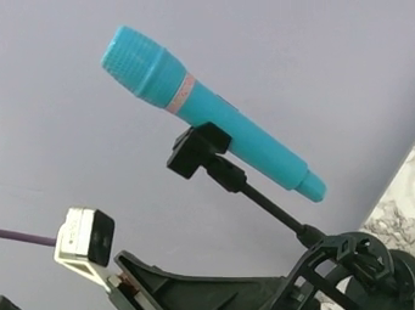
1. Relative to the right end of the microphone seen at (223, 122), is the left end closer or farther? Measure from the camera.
closer
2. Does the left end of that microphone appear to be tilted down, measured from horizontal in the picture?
no
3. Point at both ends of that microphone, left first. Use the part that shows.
(111, 41) and (324, 196)
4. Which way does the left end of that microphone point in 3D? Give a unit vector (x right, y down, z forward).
(-0.81, -0.53, -0.27)
